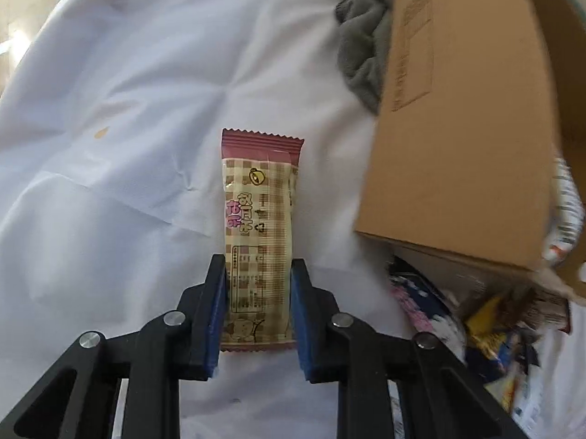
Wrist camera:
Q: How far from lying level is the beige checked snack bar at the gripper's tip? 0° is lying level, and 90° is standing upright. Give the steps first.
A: Ends: upper (263, 130); lower (253, 352)
Axis, lower to upper (right, down, forward): [0.03, -1.00, 0.06]
Up: [0.25, -0.16, -0.96]
Result: 6 degrees.
